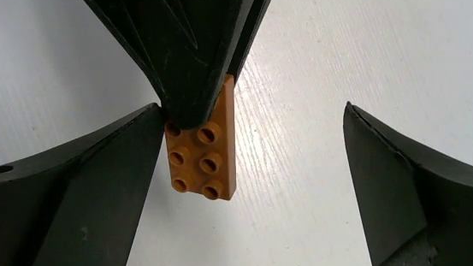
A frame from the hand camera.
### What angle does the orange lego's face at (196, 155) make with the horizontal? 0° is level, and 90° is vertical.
43°

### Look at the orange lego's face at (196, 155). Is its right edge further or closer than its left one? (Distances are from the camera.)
closer

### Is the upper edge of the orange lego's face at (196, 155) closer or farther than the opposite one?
closer

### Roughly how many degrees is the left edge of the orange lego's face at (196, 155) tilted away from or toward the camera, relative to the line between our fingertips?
9° away

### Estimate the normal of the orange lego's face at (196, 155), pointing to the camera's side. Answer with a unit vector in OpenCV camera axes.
(-0.23, 0.54, -0.81)

